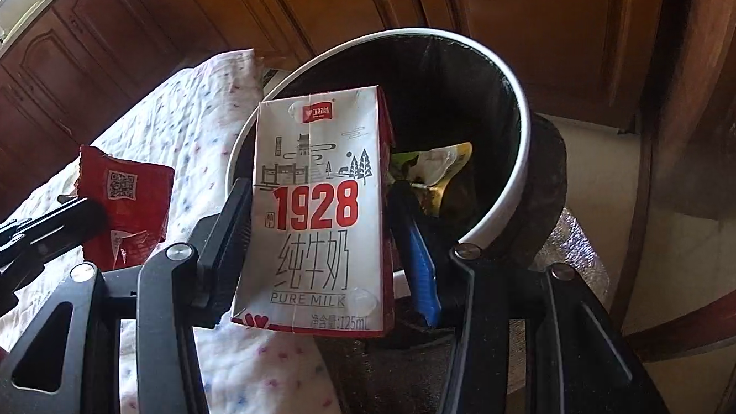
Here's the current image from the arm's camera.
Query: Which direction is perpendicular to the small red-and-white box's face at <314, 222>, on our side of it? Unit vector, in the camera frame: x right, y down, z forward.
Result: (-0.15, -0.25, -0.96)
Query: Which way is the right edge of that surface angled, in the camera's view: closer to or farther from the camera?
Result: Closer.
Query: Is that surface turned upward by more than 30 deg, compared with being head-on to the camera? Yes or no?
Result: No.
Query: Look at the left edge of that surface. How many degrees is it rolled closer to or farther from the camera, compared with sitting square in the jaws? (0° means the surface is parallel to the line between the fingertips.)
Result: 16 deg farther.
